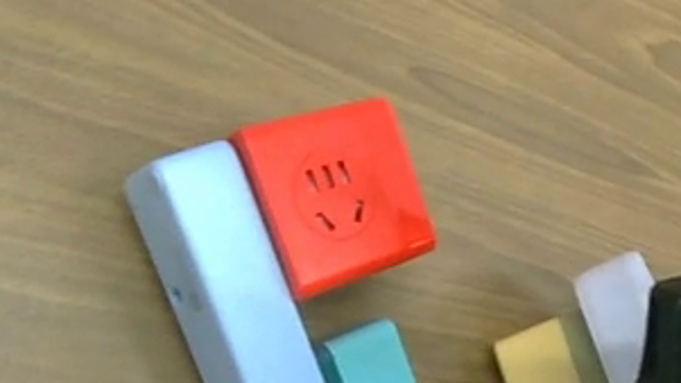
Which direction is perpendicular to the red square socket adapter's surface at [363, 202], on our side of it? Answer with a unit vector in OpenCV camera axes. [0.42, -0.21, -0.89]
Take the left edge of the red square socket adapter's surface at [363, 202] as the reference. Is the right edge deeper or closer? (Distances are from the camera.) deeper
